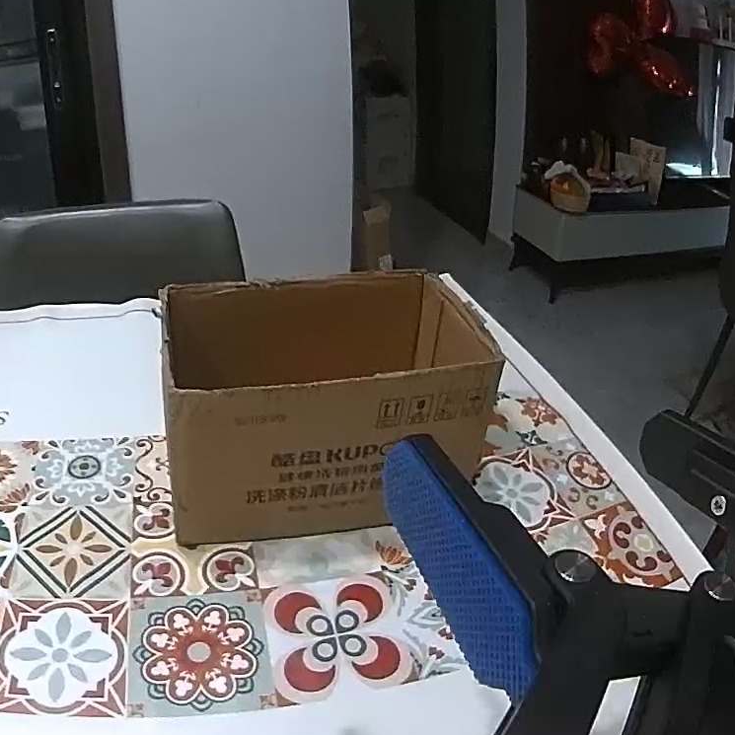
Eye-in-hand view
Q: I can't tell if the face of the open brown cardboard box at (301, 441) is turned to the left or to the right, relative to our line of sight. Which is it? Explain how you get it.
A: Normal (right, down, forward): [0.28, 0.57, -0.77]
Result: Right
